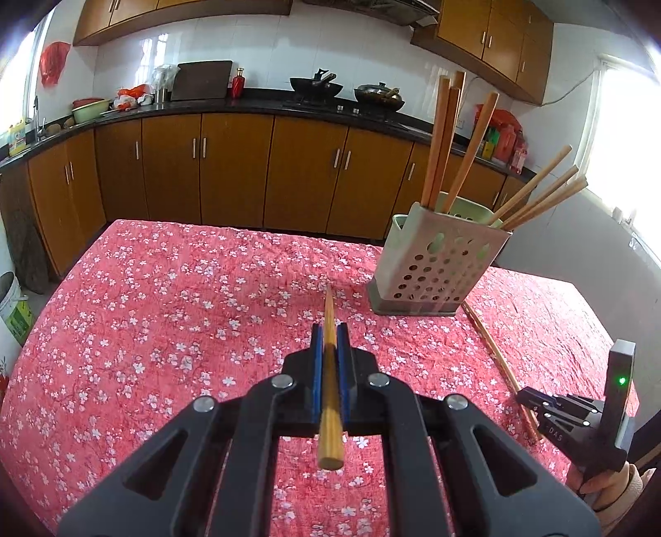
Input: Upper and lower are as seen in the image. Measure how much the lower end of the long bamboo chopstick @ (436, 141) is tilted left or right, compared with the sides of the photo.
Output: Left by 9°
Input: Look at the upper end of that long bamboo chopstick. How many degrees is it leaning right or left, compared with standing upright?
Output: Left by 8°
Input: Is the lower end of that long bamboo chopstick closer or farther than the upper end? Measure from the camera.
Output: Farther
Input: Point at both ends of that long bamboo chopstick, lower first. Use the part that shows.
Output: (423, 206) and (444, 76)
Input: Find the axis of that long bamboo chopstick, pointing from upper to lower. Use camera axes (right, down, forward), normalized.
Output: [0.13, 0.48, 0.87]
